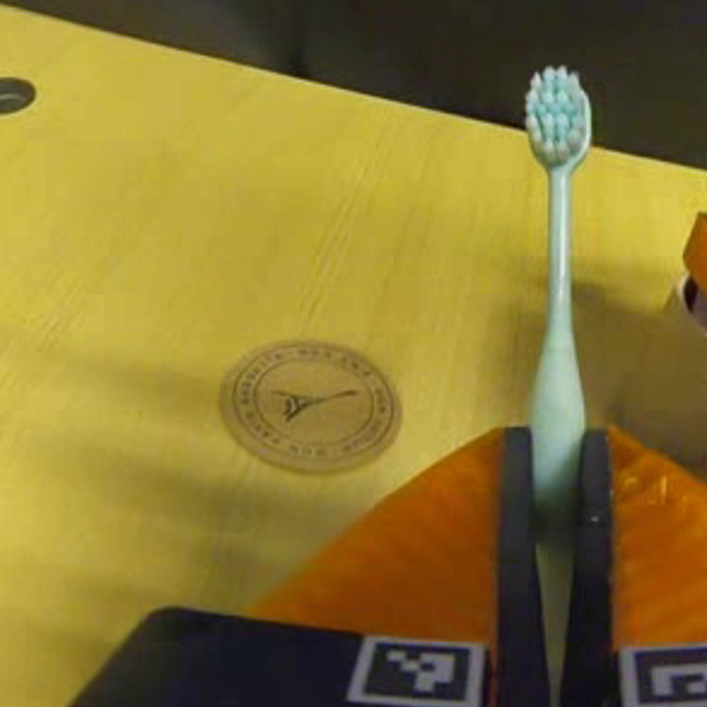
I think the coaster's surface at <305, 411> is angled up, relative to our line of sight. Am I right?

yes

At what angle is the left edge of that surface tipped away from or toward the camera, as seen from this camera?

3 degrees toward

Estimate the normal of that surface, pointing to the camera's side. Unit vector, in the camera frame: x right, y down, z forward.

[0.10, -0.61, -0.78]

